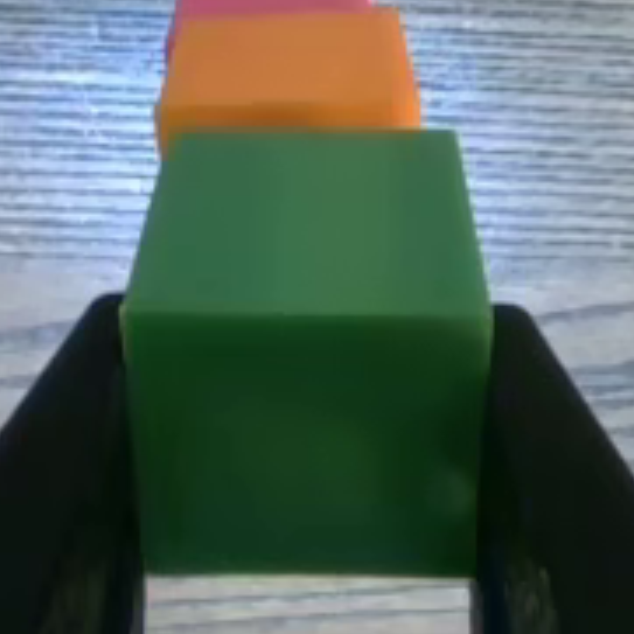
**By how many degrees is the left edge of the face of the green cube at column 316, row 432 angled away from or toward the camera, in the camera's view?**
0 deg

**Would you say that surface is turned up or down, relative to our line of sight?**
Down

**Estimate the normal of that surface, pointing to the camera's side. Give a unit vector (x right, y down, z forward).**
(0.01, 0.47, -0.88)

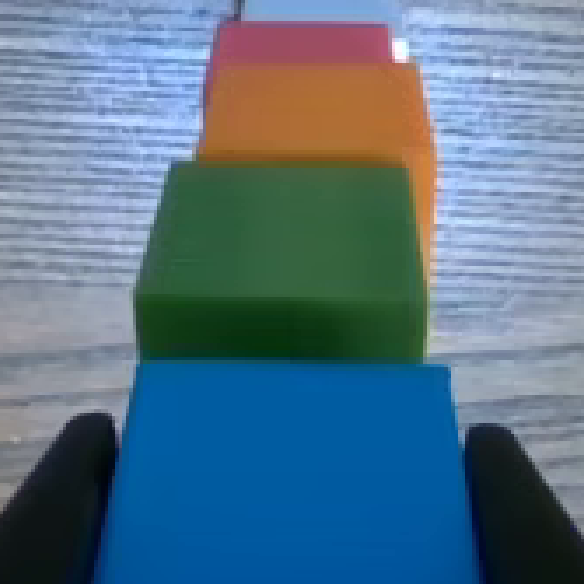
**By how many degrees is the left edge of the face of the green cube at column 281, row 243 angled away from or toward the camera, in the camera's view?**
Away from the camera by 2 deg

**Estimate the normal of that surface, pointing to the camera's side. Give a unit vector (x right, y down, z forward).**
(-0.02, -0.77, -0.64)

